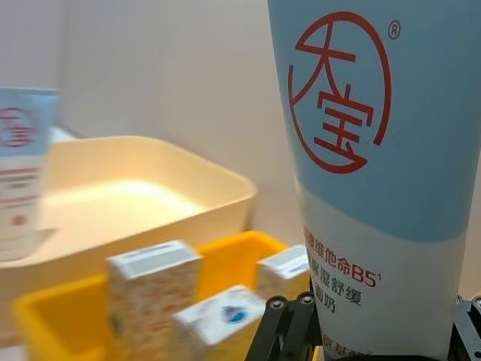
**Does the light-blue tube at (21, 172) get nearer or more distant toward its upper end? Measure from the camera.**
Nearer

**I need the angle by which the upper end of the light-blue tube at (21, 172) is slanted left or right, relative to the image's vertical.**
Right by 5°

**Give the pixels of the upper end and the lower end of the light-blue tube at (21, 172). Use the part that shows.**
(28, 86) and (13, 259)

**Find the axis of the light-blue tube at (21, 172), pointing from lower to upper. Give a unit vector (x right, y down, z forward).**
x=0.15, y=-0.97, z=-0.19

